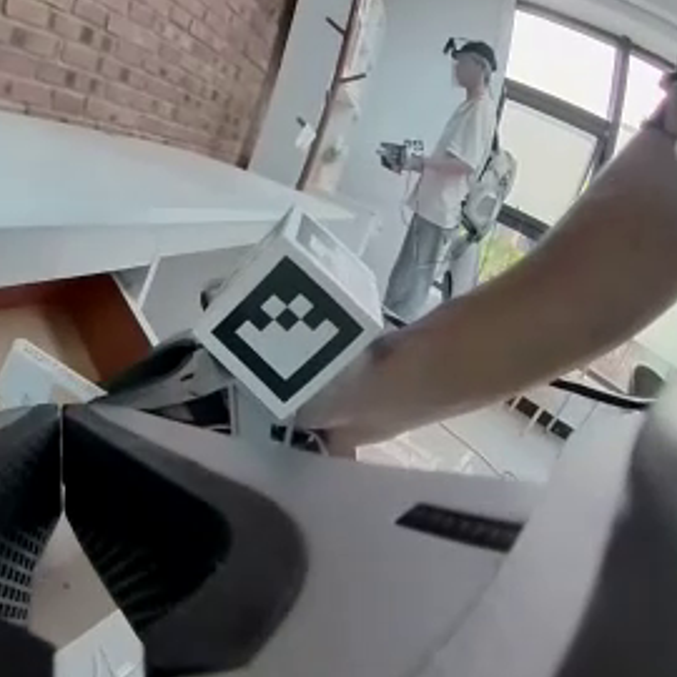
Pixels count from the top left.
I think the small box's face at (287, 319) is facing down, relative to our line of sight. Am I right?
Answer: yes
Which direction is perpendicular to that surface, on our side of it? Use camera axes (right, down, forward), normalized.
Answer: [0.18, 0.28, -0.94]
